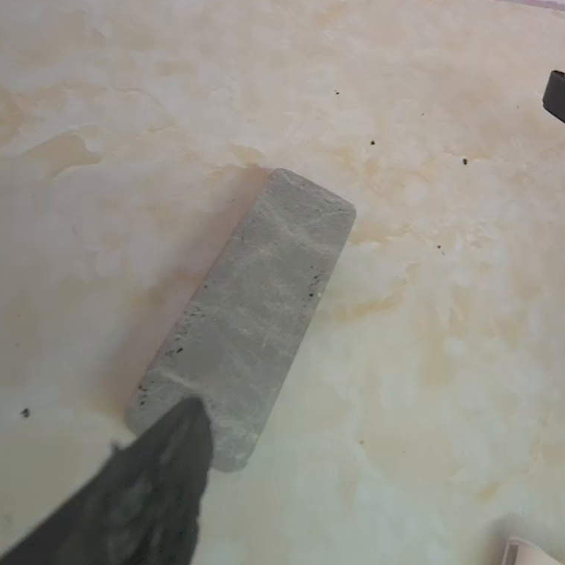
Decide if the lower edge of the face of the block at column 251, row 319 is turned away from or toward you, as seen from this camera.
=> Toward.
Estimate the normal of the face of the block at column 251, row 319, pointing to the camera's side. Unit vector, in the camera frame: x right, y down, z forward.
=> (0.17, -0.37, -0.91)
